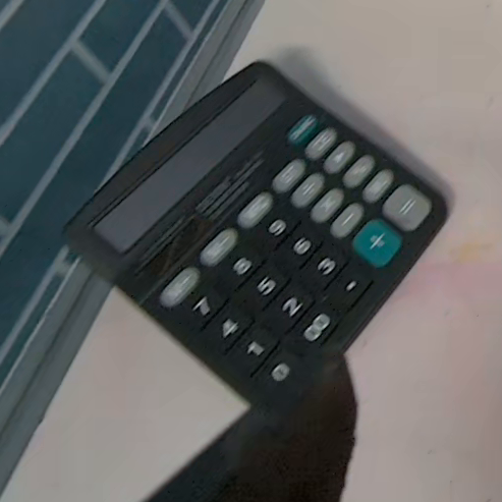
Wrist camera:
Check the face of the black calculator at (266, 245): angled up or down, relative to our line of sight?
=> Up
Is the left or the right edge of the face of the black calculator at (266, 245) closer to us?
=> Right
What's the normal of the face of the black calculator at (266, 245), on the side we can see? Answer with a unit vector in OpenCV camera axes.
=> x=-0.26, y=-0.39, z=-0.88
